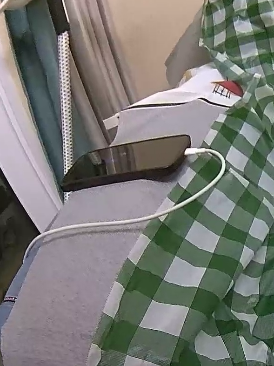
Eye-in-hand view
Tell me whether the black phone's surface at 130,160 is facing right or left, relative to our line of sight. Left
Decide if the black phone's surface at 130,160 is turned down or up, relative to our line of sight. Up
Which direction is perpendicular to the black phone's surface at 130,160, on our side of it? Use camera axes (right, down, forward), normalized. (-0.33, -0.81, -0.48)
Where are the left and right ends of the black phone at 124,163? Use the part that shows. 59,178 and 191,152
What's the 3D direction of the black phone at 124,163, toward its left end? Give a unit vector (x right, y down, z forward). (-0.90, 0.11, 0.42)
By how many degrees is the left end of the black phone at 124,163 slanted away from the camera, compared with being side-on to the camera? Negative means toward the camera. 27
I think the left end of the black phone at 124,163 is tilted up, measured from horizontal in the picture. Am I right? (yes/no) No
